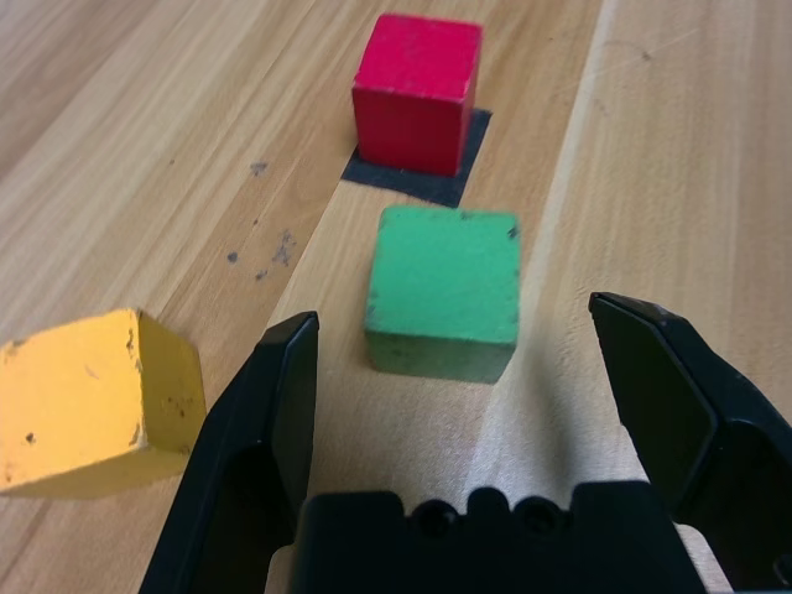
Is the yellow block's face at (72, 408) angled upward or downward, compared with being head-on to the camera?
up
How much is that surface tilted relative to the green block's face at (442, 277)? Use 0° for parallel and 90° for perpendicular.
0°
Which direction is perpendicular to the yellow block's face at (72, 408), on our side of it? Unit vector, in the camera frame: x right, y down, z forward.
(-0.03, -0.43, -0.90)
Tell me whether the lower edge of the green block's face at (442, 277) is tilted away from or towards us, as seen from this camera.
towards
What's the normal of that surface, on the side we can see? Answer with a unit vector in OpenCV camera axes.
(-0.04, -0.43, -0.90)
